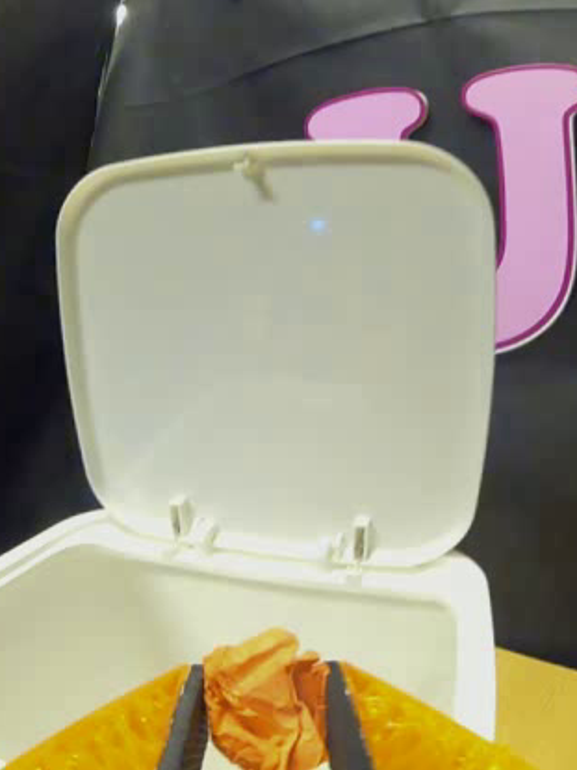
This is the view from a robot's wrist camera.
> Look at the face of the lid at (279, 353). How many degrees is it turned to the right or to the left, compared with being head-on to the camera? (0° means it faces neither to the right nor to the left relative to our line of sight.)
17° left
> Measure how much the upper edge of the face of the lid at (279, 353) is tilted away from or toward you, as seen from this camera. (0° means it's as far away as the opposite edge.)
13° toward
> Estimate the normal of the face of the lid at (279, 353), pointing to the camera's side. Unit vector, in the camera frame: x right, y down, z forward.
[-0.27, 0.27, -0.92]
